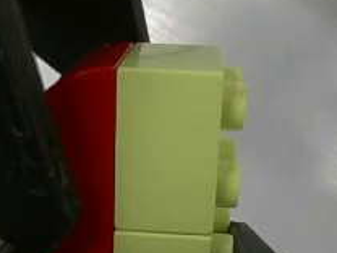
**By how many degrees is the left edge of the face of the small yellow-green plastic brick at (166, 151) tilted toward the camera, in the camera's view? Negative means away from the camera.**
-3

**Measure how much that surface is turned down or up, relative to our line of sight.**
17° down.

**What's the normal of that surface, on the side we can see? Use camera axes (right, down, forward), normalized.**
[-0.05, 0.25, -0.97]

